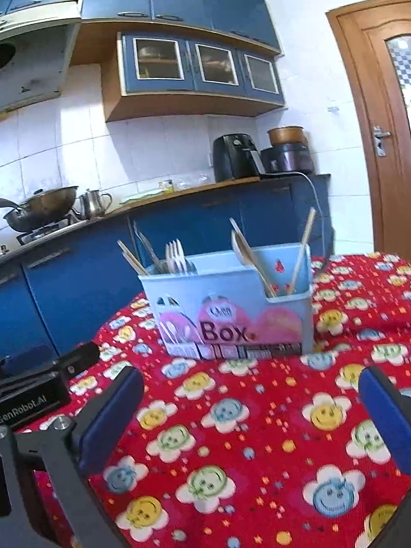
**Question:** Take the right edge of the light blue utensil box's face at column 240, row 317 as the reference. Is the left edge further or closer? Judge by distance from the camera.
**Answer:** further

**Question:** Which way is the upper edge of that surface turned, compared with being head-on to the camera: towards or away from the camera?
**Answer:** towards

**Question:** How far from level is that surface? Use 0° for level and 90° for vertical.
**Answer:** 88°

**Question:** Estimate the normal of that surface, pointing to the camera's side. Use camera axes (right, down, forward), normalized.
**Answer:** x=-0.30, y=0.37, z=-0.88

